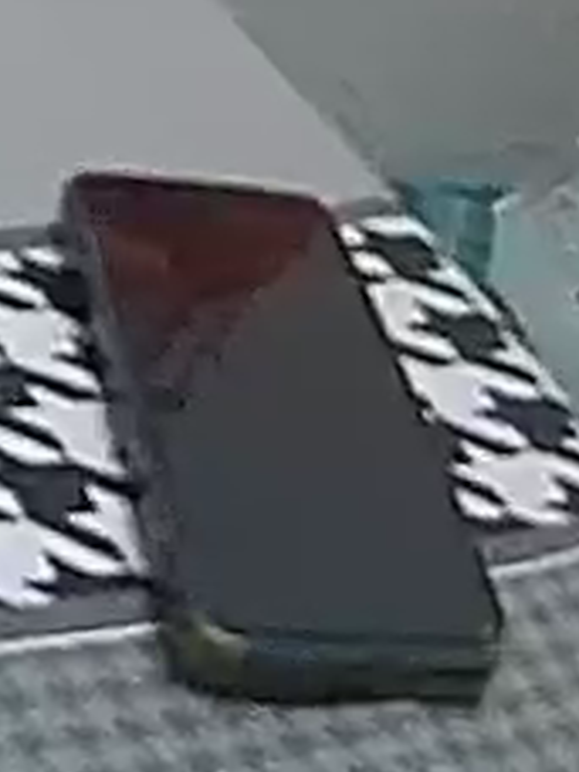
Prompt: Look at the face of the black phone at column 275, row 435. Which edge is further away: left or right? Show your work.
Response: Normal (right, down, forward): (0.32, -0.79, -0.53)
Result: right

